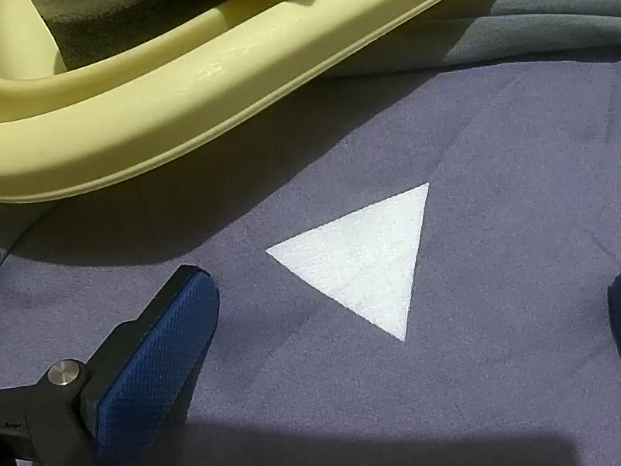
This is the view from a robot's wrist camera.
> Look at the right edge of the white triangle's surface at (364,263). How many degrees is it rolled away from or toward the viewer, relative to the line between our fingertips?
6° away from the viewer.
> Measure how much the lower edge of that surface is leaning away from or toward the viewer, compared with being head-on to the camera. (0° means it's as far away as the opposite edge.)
23° toward the viewer.
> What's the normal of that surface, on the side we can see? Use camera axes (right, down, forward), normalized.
x=-0.07, y=-0.45, z=-0.89
